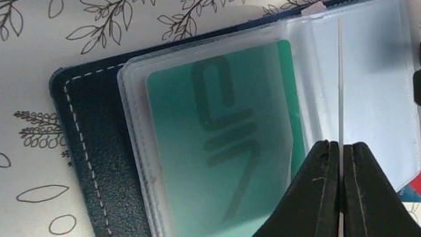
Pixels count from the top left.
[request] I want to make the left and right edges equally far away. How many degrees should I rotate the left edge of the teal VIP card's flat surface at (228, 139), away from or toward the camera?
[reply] Turn it away from the camera by 27°
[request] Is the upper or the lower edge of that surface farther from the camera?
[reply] Lower
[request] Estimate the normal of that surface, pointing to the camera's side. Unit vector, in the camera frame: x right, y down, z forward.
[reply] x=0.40, y=0.20, z=-0.89
